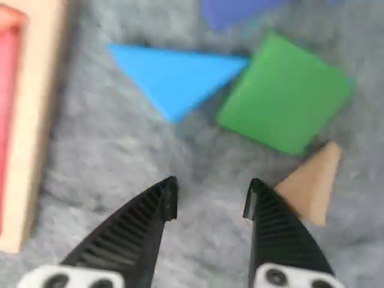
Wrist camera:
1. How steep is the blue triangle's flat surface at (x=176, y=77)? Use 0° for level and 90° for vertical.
7°.
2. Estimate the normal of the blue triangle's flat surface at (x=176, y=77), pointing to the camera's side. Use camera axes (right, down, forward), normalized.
x=0.02, y=0.34, z=-0.94
